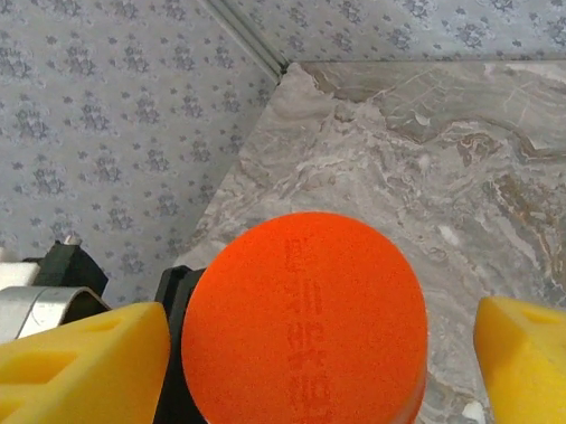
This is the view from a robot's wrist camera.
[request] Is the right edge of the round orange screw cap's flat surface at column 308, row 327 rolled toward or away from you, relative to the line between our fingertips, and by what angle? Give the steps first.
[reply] Normal (right, down, forward): (-0.15, -0.54, -0.83)
Line between the fingertips: (1.00, -0.01, -0.08)
Result: 4° toward.
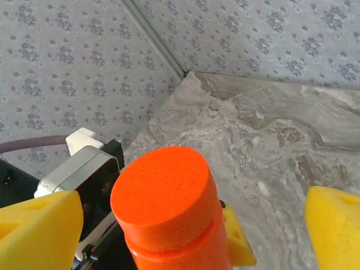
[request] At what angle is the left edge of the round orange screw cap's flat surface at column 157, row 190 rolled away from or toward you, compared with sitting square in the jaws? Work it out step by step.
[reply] Normal (right, down, forward): (-0.27, -0.77, -0.57)
Line between the fingertips: (1.00, -0.02, -0.04)
Result: 13° away.
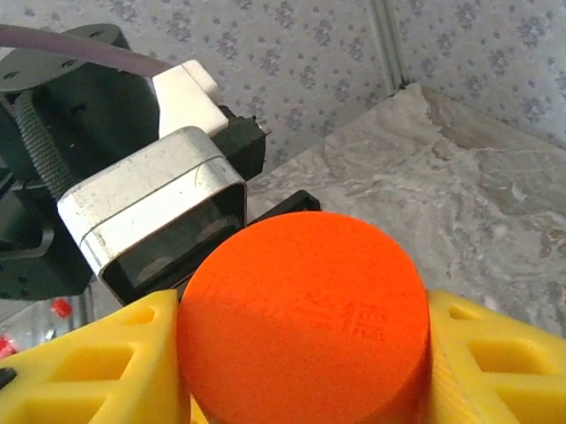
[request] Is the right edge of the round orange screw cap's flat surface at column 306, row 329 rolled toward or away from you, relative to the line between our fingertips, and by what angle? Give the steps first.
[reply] Normal (right, down, forward): (-0.09, -0.63, -0.77)
Line between the fingertips: (1.00, -0.02, -0.04)
Result: 3° toward.
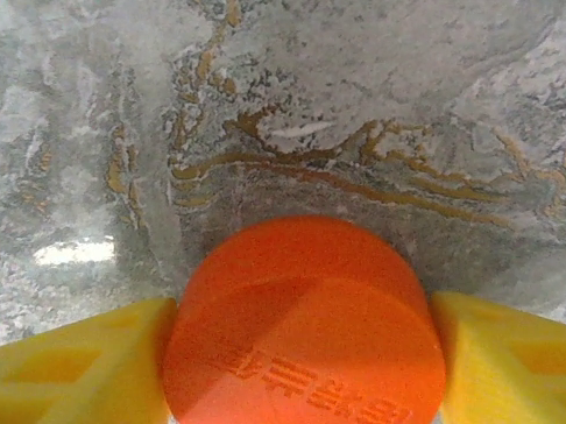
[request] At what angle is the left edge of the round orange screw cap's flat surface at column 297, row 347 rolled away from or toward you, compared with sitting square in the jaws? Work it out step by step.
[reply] Normal (right, down, forward): (-0.02, 0.48, -0.88)
Line between the fingertips: (1.00, -0.02, -0.04)
Result: 1° toward.
